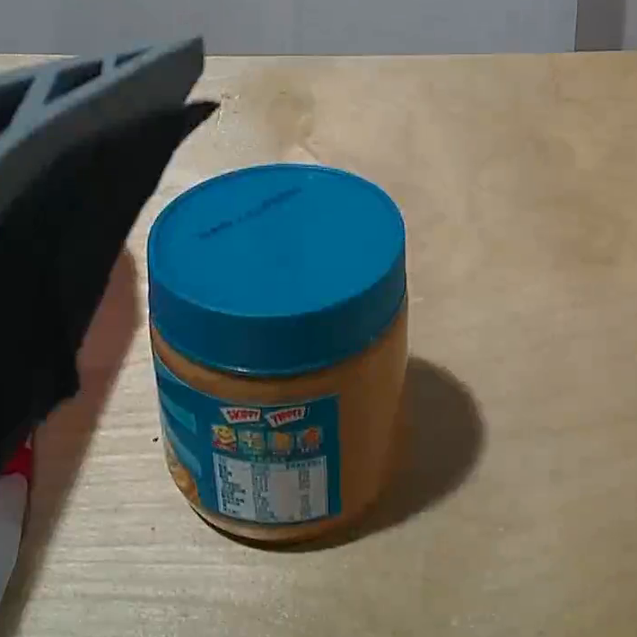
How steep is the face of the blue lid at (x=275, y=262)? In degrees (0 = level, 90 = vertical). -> 1 degree
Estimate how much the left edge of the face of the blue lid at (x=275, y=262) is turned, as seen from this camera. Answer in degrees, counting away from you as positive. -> 4
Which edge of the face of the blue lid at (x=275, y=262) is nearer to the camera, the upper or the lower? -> The lower edge
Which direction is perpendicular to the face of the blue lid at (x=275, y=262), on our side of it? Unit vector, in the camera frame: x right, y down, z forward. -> [-0.03, -0.74, -0.67]
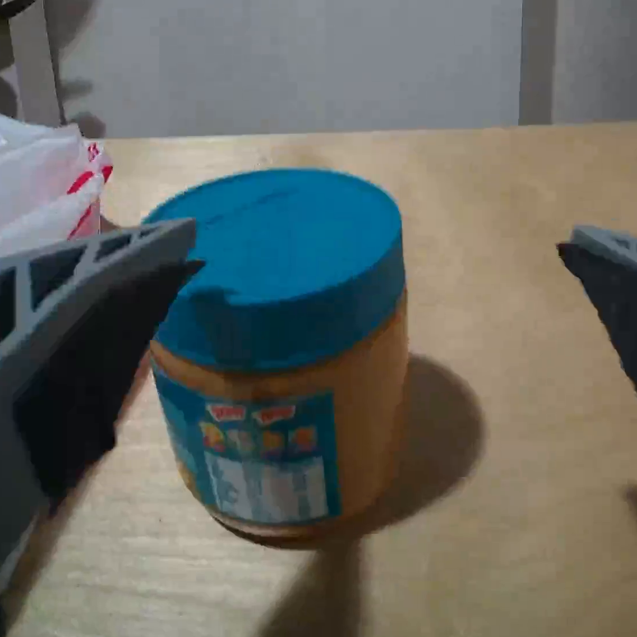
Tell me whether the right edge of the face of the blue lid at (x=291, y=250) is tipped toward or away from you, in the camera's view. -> Toward me
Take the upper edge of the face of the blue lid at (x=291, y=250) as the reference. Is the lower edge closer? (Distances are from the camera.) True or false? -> True
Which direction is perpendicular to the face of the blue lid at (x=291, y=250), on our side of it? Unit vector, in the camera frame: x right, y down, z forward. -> [-0.07, -0.77, -0.63]
